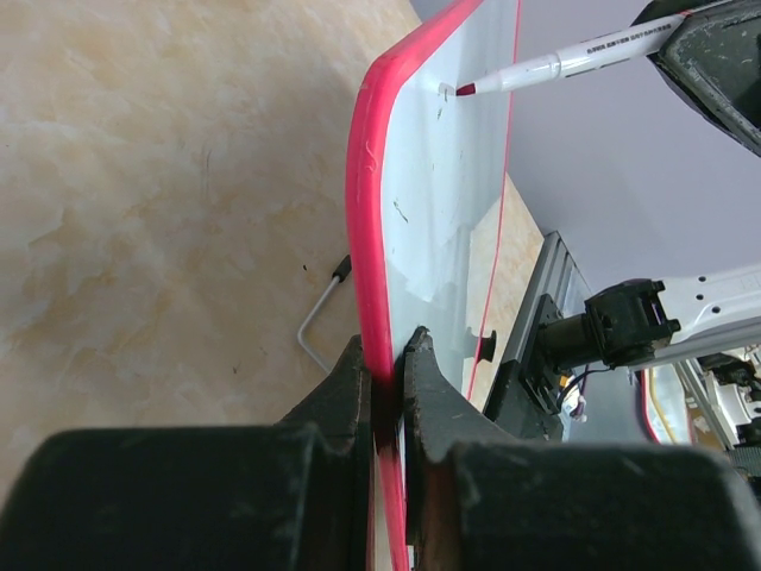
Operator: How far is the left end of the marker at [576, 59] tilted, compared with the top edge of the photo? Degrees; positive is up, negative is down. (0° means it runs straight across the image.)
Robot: -17
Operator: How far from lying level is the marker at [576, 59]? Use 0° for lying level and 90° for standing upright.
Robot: 54°
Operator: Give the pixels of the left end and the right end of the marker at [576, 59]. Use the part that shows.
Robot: [456, 95] and [728, 11]
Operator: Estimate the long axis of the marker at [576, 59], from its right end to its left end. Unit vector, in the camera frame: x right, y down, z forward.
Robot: [-0.96, 0.29, 0.02]
